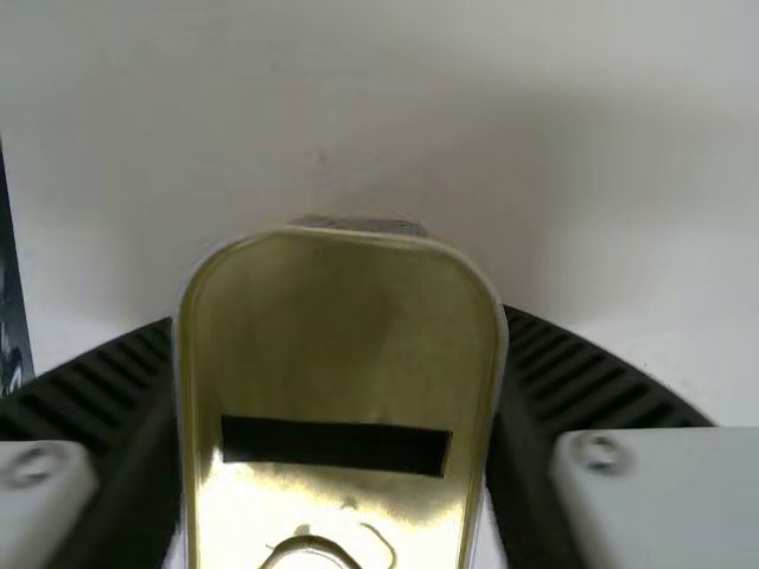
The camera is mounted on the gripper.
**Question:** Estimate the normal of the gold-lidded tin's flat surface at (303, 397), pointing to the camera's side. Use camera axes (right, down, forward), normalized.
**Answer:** [0.03, 0.19, -0.98]

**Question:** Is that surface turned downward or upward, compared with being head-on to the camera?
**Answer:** Down

